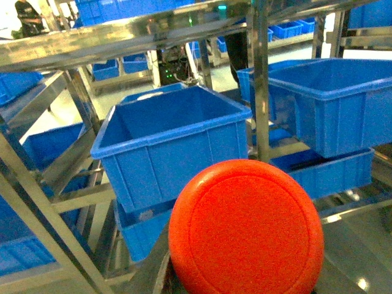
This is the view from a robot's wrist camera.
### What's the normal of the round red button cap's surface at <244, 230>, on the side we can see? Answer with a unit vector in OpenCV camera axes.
[-0.01, -0.12, -0.99]

